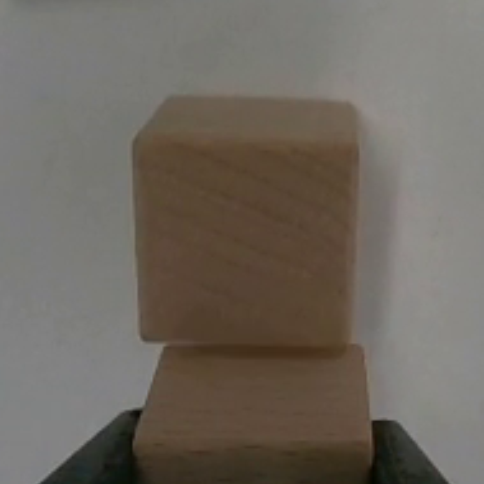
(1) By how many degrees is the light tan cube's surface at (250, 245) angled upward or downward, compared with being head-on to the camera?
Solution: downward by 21 deg
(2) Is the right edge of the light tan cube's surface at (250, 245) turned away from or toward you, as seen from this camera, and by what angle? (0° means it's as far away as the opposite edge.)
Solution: toward me by 2 deg
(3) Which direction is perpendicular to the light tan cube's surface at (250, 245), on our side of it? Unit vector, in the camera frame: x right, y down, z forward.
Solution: (-0.04, 0.36, -0.93)
